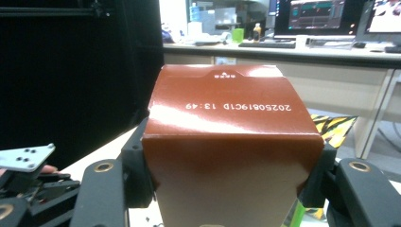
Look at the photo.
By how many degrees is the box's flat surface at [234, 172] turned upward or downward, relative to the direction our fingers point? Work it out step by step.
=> Normal (right, down, forward): [-0.01, 0.58, -0.82]
Fingers: [0.00, -0.31, 0.95]
Result: down by 18°
